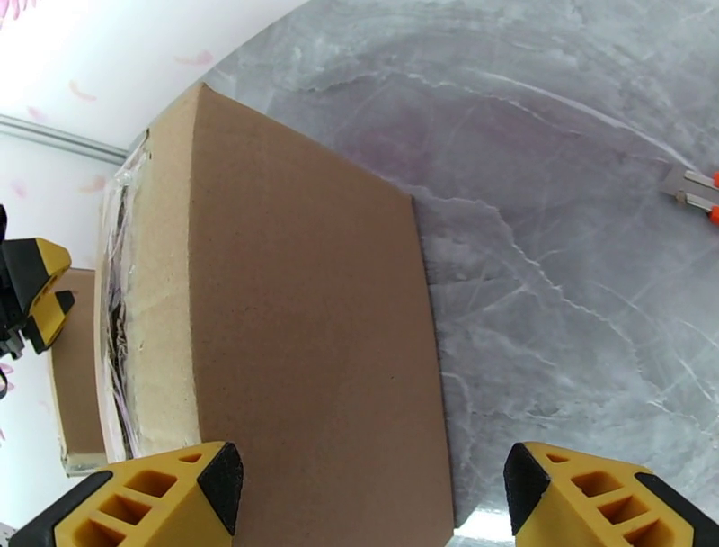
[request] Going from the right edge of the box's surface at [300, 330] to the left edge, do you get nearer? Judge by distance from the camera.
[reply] Yes
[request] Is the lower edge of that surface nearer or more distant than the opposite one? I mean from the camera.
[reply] Nearer
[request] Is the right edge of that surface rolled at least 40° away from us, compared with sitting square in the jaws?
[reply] Yes
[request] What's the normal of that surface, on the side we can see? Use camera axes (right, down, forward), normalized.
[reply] [0.78, -0.22, -0.59]
